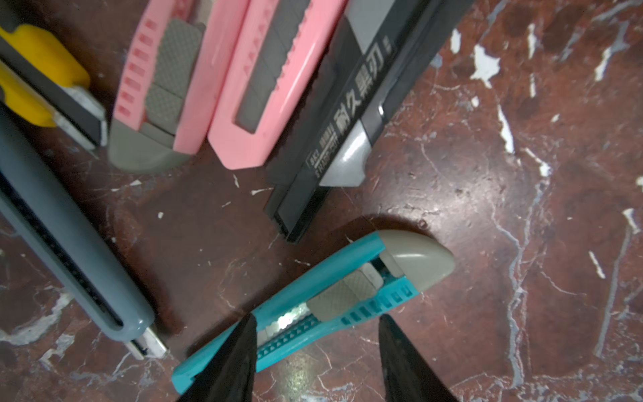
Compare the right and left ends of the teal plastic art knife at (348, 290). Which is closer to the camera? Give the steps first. Ends: left (249, 343); right (442, 240)
Axis, right to left (right, down, forward): [-0.81, 0.52, 0.26]
Result: Right.
